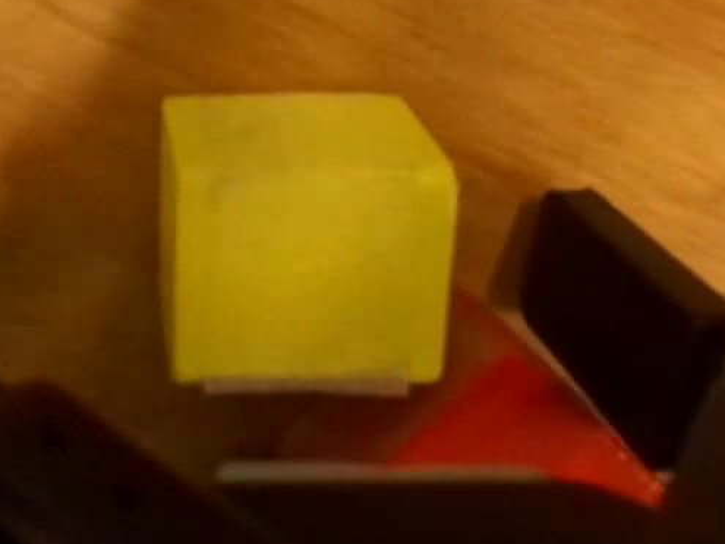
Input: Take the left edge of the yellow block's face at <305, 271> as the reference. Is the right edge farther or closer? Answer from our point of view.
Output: Farther
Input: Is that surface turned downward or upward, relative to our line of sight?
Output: Downward
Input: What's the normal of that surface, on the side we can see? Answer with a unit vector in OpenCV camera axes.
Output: [0.22, 0.33, -0.92]
